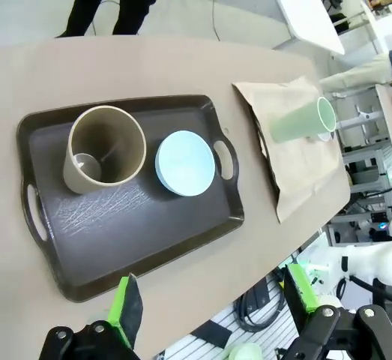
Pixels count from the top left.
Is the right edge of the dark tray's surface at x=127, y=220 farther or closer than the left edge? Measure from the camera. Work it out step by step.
Normal (right, down, forward): x=0.57, y=-0.14, z=-0.81
Result: Farther
